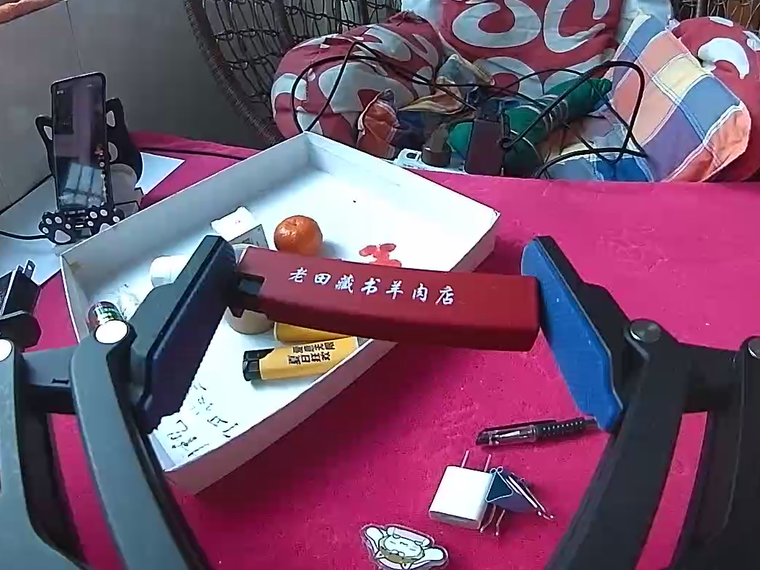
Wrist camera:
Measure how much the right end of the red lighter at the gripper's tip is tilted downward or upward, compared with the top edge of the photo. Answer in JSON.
{"direction": "down", "degrees": 8}
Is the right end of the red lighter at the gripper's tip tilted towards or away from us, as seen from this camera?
Towards
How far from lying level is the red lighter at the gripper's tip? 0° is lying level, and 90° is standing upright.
1 degree
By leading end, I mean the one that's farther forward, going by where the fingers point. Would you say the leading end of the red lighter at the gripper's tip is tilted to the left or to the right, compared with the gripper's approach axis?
Left
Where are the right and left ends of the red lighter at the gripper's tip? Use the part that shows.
(542, 318) and (234, 276)
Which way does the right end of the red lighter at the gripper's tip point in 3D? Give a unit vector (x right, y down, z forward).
x=0.97, y=0.13, z=-0.23
